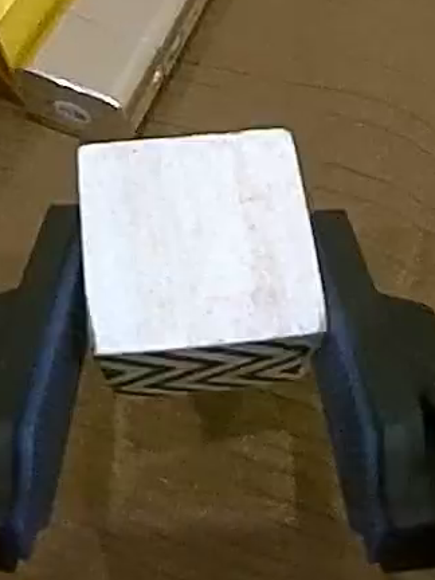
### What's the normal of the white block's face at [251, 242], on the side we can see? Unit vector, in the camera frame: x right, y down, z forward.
[-0.03, -0.26, -0.96]

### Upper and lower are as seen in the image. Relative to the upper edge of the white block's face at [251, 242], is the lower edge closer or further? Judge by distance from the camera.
Closer.

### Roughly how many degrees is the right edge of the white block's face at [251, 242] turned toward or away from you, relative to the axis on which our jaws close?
Toward by 3 deg.

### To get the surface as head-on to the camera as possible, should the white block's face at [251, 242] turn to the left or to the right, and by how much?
0 deg.

